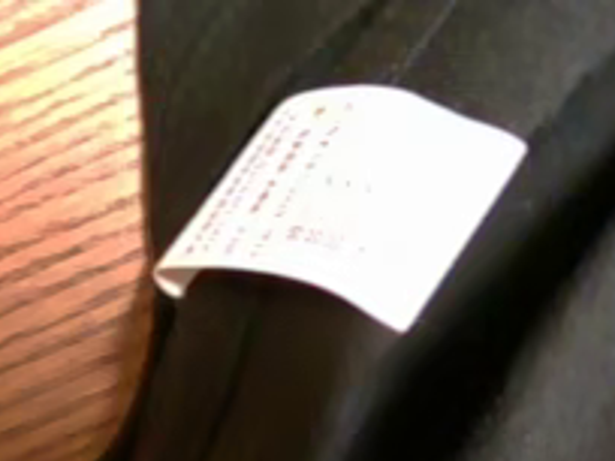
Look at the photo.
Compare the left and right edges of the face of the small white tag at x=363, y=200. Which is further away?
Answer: right
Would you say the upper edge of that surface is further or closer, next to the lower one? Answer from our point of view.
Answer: further
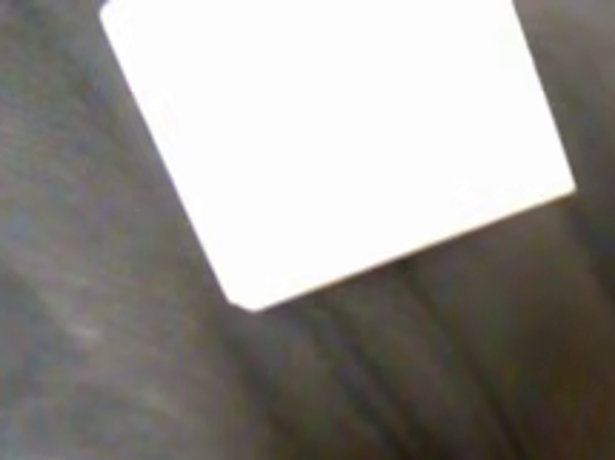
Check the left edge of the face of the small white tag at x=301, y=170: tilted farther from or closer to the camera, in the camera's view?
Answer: farther
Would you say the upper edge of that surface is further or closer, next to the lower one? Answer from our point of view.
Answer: further
